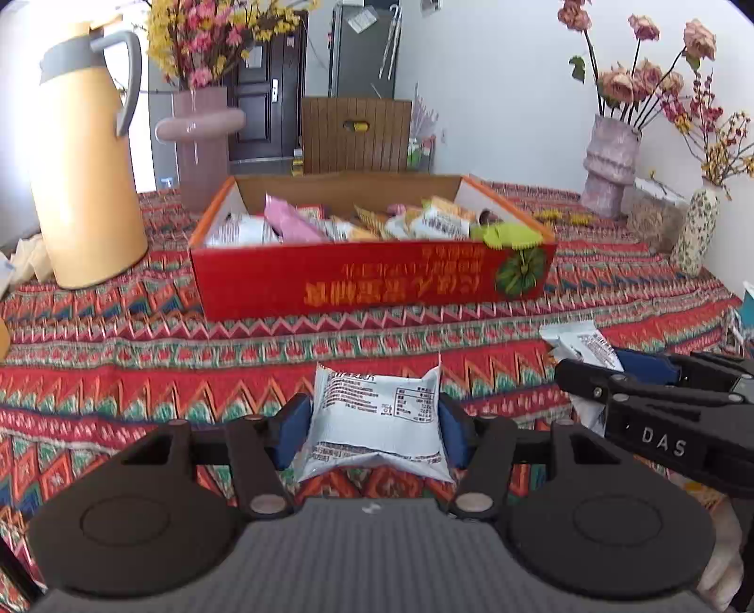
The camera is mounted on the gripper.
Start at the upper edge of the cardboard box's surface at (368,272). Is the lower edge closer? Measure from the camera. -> No.
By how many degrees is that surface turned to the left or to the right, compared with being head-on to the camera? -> 13° right.
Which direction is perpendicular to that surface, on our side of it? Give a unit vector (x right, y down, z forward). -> [0.20, 0.63, -0.75]
